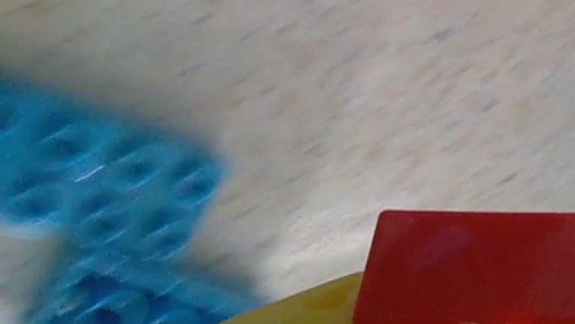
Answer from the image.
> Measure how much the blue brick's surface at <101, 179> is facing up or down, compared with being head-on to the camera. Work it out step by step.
Normal (right, down, forward): x=0.33, y=0.26, z=-0.91
Result: Down by 17 deg
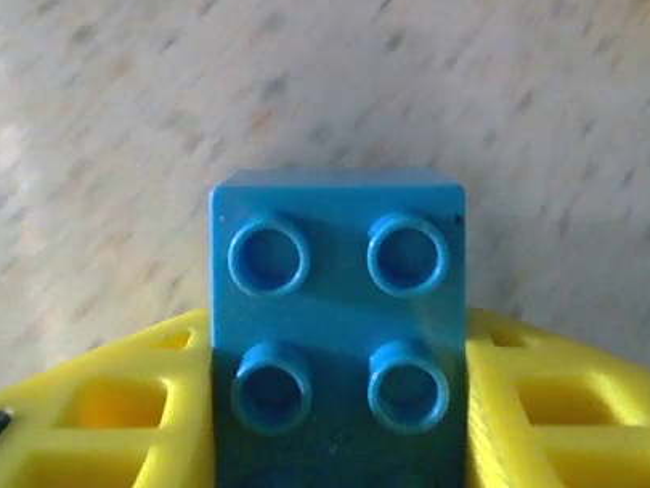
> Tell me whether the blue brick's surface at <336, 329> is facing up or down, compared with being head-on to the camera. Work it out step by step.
Normal (right, down, forward): x=-0.03, y=0.18, z=-0.98
Result: Down
